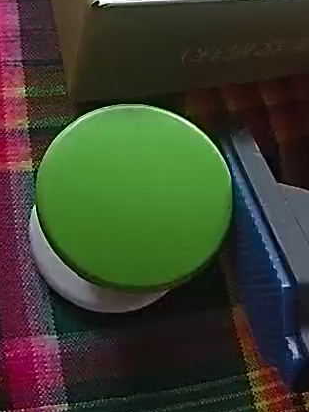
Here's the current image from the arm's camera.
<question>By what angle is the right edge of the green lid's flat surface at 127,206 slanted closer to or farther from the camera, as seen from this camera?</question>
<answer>9° farther</answer>
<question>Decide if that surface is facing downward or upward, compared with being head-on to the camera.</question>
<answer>up</answer>
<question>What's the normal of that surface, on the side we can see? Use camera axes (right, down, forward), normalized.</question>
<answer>x=0.19, y=-0.29, z=-0.94</answer>
